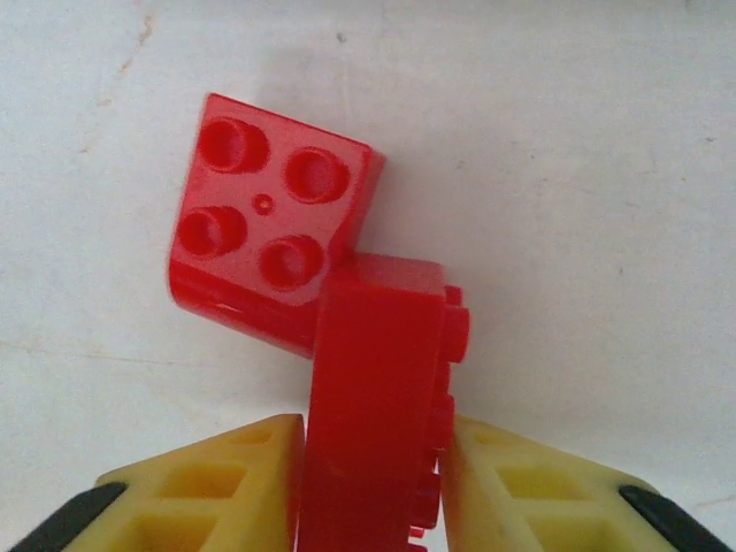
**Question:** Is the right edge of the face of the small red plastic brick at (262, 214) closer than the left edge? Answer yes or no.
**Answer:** yes

